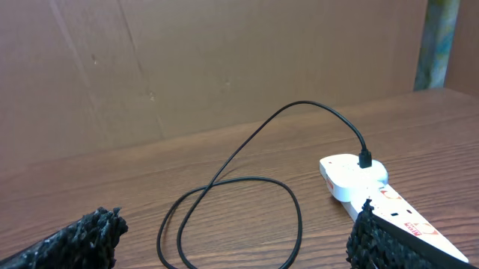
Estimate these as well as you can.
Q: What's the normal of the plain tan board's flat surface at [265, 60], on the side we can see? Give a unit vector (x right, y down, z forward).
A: [0.06, 0.41, -0.91]
